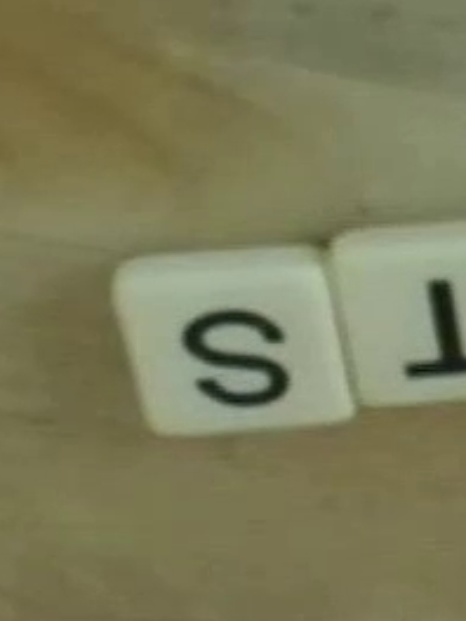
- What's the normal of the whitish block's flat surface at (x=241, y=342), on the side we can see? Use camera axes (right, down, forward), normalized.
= x=-0.15, y=0.60, z=-0.78
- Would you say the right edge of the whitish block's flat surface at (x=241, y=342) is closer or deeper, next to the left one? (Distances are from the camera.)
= closer
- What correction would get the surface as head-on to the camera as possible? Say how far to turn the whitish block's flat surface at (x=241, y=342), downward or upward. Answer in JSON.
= {"turn": "up", "degrees": 38}
